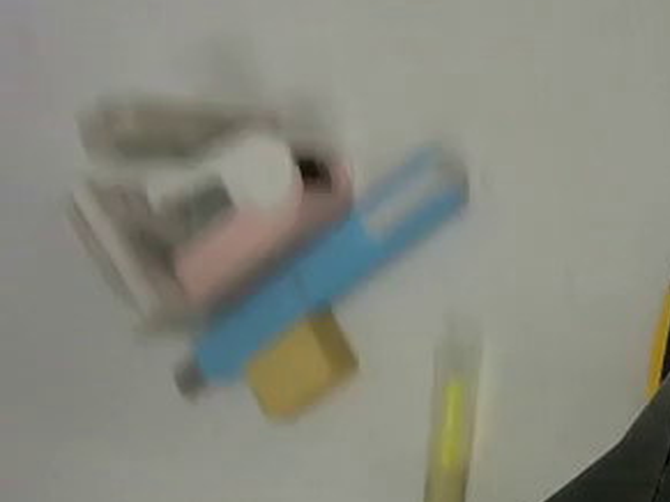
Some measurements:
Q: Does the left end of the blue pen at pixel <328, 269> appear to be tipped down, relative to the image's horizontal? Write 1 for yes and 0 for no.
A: 1
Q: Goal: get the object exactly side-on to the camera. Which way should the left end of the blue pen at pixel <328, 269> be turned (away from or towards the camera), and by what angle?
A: turn it towards the camera by 40 deg
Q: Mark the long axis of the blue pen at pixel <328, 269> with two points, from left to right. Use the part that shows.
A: <177, 384> and <464, 165>
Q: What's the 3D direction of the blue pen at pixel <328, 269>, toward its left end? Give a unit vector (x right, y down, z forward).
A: x=-0.61, y=0.50, z=0.62
